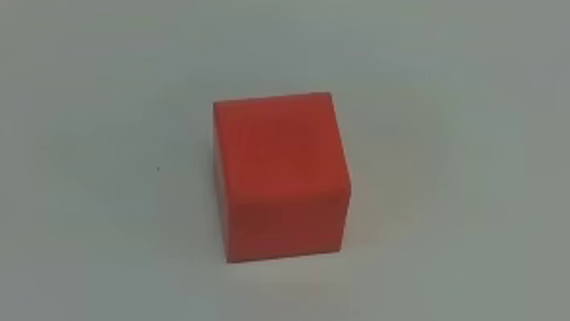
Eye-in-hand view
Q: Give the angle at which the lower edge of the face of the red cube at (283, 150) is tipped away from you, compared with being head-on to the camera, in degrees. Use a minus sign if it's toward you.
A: -27
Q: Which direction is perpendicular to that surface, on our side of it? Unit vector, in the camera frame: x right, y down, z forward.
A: (-0.02, -0.45, -0.90)
